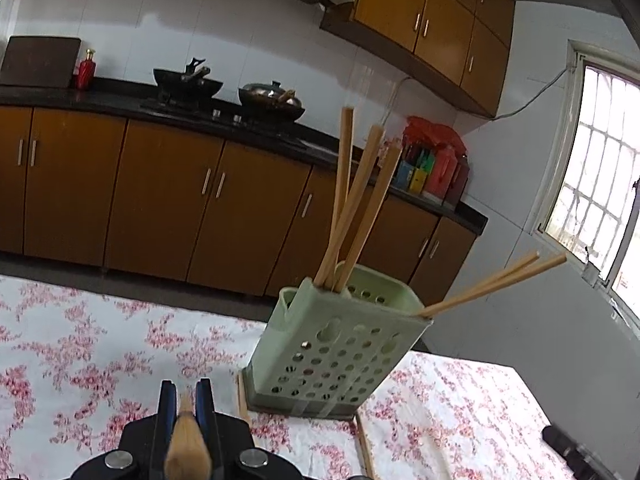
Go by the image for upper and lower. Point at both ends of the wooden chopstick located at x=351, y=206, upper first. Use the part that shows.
x=379, y=125 and x=317, y=287
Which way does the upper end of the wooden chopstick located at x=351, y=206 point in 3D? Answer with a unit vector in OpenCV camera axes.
[0.27, -0.70, -0.66]
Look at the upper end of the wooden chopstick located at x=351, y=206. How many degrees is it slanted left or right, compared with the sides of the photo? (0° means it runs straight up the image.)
right by 21 deg
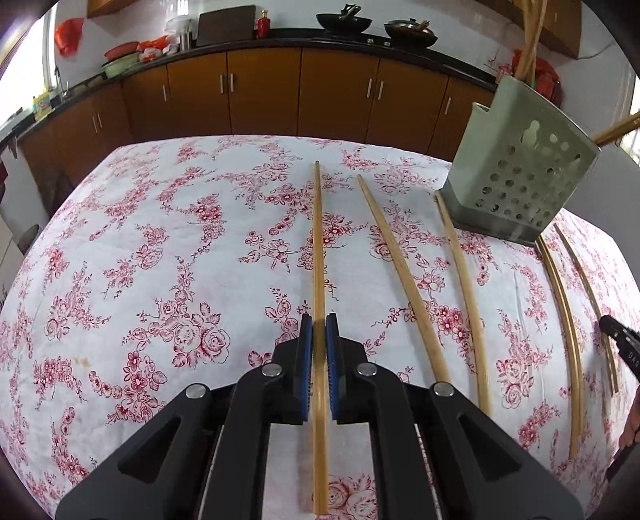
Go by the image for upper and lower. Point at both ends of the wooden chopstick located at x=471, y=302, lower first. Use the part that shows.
x=485, y=417 and x=436, y=191
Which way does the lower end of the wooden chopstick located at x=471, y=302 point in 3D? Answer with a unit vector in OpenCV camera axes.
[-0.11, 0.77, -0.62]
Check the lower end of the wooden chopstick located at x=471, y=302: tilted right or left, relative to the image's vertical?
right
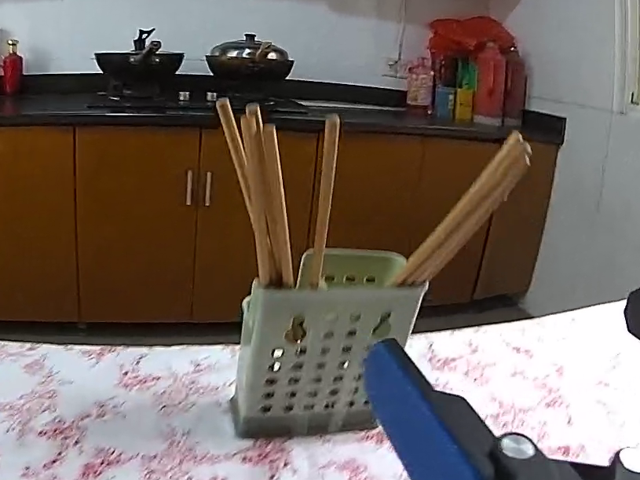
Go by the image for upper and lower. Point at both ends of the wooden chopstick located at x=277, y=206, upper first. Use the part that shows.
x=267, y=125 and x=285, y=287
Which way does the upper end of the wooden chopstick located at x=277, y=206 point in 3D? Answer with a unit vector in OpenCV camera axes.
[-0.03, -0.72, -0.69]
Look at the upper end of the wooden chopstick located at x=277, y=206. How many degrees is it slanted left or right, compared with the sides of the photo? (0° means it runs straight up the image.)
left by 7 deg
